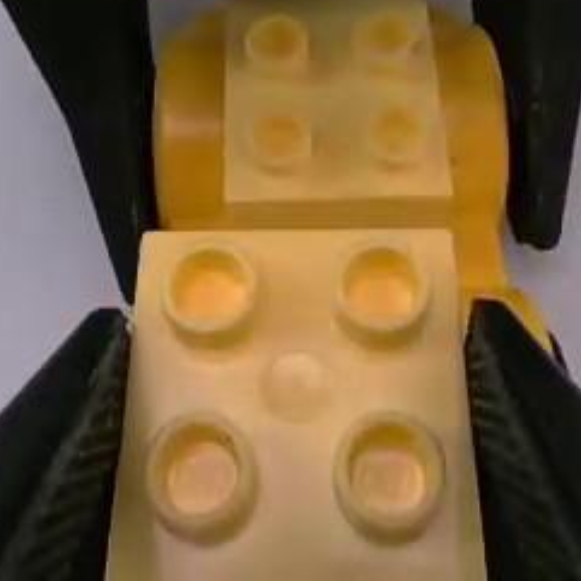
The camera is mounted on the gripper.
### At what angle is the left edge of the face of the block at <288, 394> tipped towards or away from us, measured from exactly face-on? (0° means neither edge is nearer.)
Away from us by 2°.

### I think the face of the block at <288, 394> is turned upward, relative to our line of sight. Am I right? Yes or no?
Yes.

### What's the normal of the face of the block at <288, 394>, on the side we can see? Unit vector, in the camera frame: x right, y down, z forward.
[-0.03, -0.29, -0.96]

